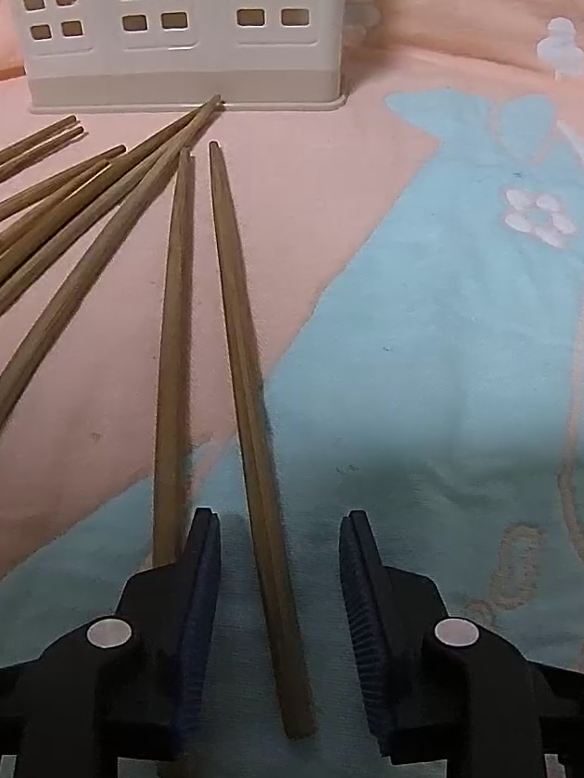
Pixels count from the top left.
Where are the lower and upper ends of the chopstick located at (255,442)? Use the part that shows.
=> (299,739) and (216,142)
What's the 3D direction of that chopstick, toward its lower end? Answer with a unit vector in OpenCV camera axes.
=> (0.15, 0.77, -0.61)
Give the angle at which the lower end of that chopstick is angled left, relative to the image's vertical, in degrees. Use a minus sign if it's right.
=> -8
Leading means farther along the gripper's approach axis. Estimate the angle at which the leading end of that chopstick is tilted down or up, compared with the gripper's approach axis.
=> up by 36°
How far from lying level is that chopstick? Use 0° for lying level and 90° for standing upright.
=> 0°
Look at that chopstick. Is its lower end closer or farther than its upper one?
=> closer
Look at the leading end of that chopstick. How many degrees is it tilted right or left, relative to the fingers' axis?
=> left by 9°
